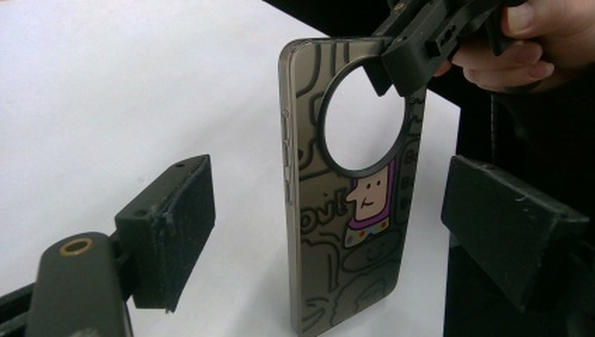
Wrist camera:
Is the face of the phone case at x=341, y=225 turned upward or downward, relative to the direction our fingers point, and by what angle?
down by 5°
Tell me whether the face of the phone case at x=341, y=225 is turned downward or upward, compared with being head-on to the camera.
down
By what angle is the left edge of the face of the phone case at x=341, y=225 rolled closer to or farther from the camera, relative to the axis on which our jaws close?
closer by 29°
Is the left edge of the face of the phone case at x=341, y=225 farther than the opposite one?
no
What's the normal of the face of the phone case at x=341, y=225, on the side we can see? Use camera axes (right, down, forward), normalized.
x=0.48, y=0.33, z=-0.81
